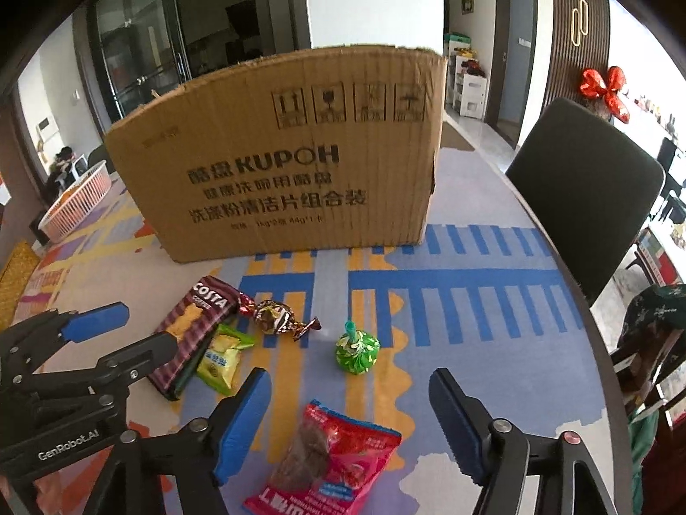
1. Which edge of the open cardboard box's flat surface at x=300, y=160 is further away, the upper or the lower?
the lower edge
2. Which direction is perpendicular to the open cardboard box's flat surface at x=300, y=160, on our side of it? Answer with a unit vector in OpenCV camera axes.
x=-0.01, y=0.75, z=-0.66
